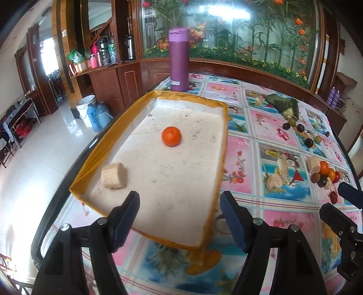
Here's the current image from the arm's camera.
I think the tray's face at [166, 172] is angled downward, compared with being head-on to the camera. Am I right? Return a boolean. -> False
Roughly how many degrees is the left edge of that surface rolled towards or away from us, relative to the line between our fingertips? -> 1° away
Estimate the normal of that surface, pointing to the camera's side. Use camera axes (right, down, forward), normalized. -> x=0.00, y=-0.69, z=-0.72
